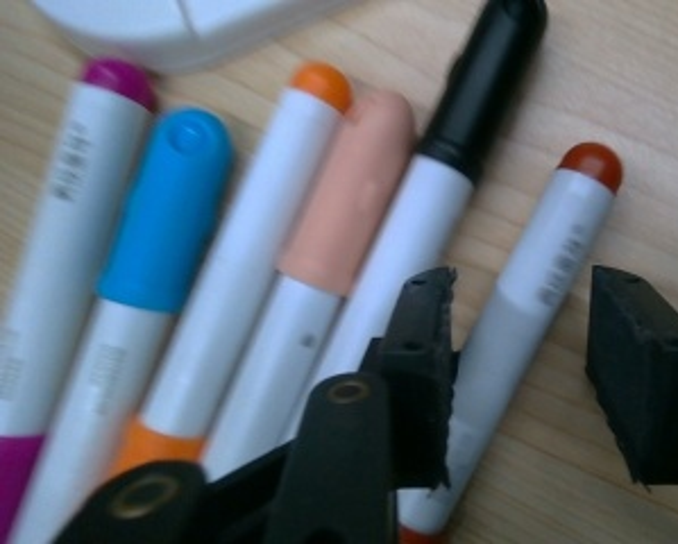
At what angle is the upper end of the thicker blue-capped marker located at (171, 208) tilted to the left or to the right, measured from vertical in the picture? right by 19 deg
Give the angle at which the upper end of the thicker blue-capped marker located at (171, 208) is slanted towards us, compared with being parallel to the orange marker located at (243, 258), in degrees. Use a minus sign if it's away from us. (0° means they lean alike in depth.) -3
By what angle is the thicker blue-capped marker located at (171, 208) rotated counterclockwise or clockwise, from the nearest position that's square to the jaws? CW by 18 deg
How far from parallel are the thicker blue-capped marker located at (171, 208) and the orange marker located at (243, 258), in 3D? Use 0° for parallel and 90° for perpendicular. 6 deg
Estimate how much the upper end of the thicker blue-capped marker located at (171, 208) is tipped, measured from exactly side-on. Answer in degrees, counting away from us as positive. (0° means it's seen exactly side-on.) 1
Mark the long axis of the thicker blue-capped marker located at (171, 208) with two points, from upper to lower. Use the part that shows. (205, 111) and (137, 306)
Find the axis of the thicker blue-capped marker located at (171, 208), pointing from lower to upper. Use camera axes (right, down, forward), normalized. (0.30, -0.96, -0.01)
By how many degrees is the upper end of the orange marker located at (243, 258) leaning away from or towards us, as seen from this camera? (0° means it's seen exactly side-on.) towards by 5 deg
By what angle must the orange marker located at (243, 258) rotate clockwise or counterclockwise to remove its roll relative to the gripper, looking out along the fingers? turn it CCW by 24 deg
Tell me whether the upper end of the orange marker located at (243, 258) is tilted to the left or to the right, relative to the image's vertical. right
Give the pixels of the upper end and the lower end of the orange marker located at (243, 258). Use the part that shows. (329, 65) and (146, 476)
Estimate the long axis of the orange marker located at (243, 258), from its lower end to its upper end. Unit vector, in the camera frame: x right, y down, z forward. (0.38, -0.92, -0.04)
